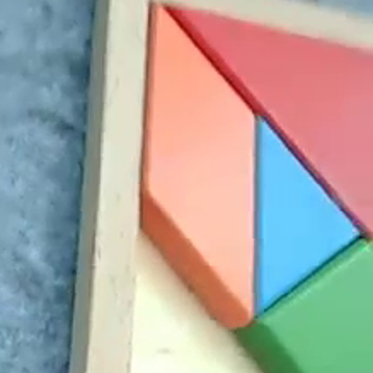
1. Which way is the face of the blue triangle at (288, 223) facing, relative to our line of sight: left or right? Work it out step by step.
Normal (right, down, forward): x=0.50, y=-0.38, z=-0.78
Result: right
